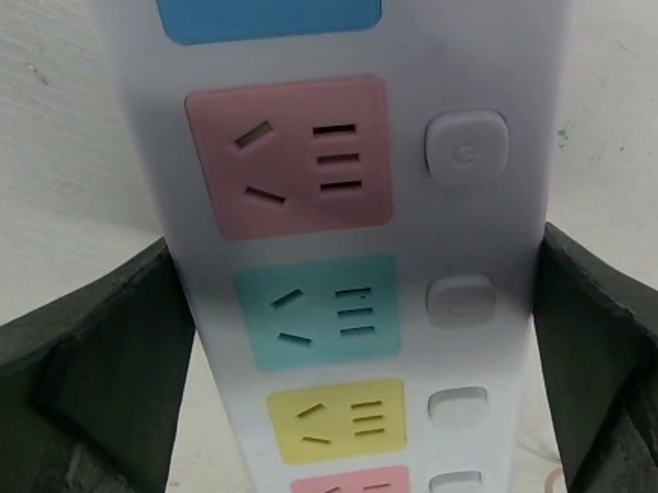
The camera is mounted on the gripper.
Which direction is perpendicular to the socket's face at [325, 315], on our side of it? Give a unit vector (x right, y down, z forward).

(0.02, 0.69, -0.73)

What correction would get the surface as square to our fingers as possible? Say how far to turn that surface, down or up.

turn it down by 15°

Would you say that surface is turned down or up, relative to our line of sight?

down

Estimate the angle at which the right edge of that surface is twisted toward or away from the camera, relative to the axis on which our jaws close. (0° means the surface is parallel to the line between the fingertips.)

away from the camera by 6°

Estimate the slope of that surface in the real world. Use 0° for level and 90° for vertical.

0°

